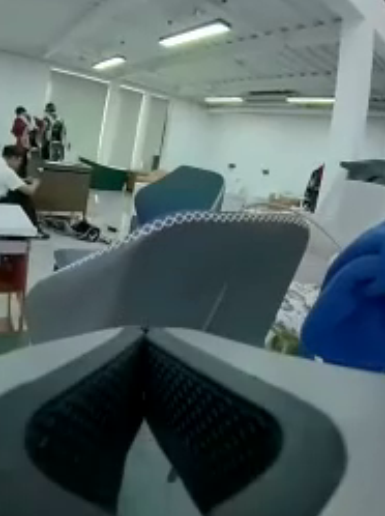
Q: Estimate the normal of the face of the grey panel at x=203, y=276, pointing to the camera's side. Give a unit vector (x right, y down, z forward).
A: [0.52, 0.52, -0.68]
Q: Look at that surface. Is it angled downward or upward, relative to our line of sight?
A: down
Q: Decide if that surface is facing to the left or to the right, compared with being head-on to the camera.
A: right
